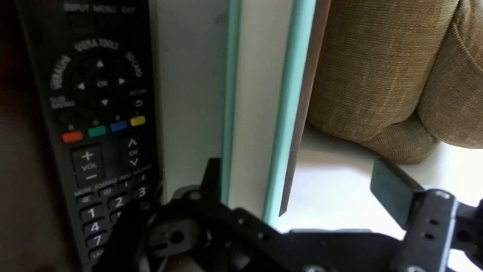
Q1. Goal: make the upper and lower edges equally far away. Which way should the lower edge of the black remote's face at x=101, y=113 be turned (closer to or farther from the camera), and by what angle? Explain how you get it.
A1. Normal (right, down, forward): x=0.70, y=0.37, z=-0.61
Result: Turn it closer to the camera by 19°.

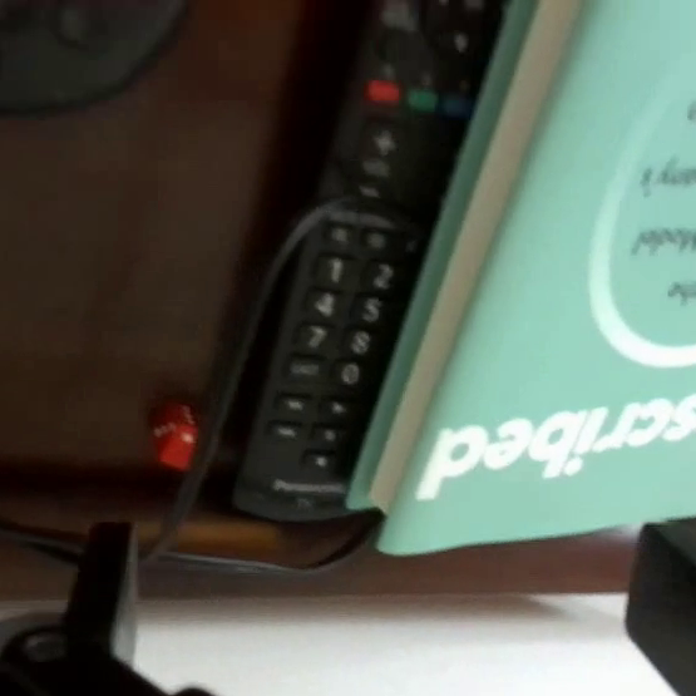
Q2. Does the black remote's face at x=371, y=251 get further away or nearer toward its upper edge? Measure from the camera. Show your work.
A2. Normal (right, down, forward): x=0.30, y=0.49, z=-0.82
Result: Nearer.

